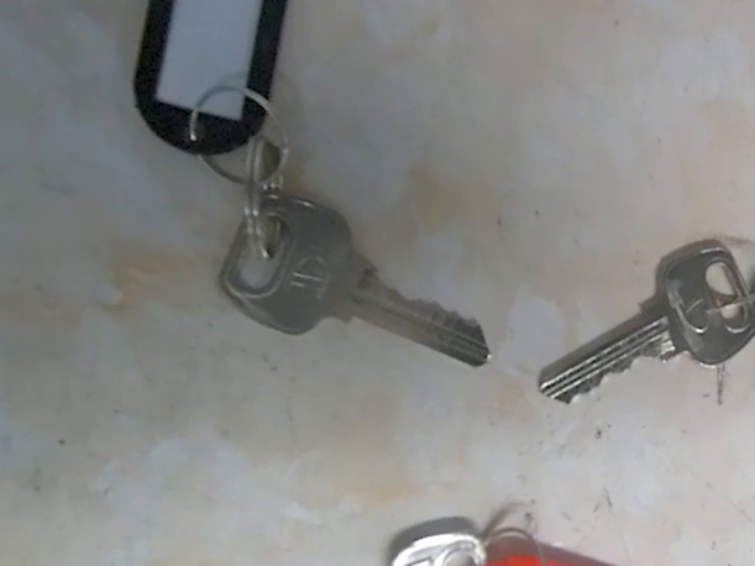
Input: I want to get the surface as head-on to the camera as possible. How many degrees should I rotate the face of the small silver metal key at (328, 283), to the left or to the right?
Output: Turn it to the right by 3°.
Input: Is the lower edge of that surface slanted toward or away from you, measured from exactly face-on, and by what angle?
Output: Toward me by 2°.
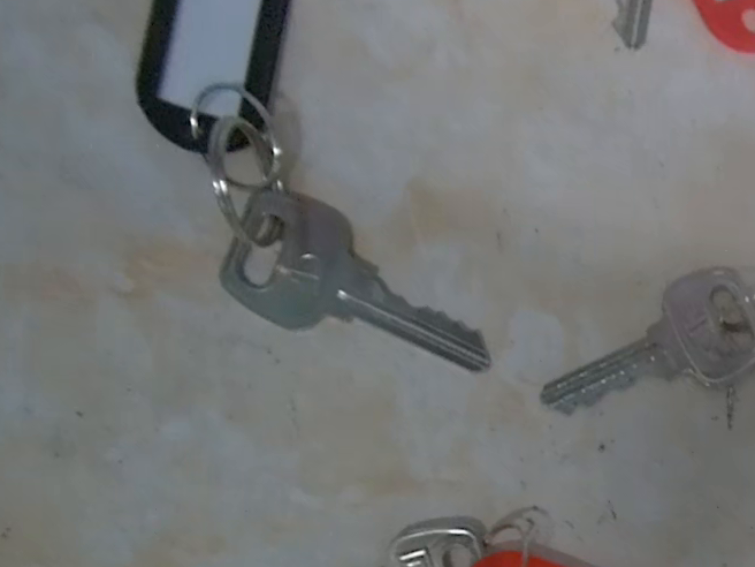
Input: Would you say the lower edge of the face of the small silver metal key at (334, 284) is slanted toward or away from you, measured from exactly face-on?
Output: Toward me.
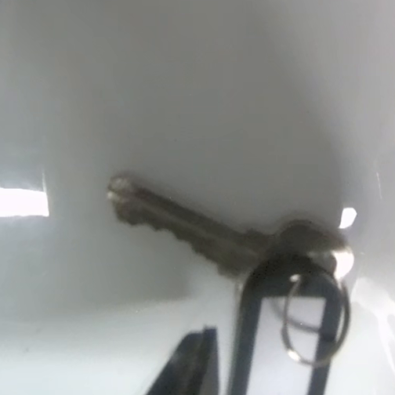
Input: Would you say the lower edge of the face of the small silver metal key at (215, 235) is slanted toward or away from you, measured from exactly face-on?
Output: Away from me.
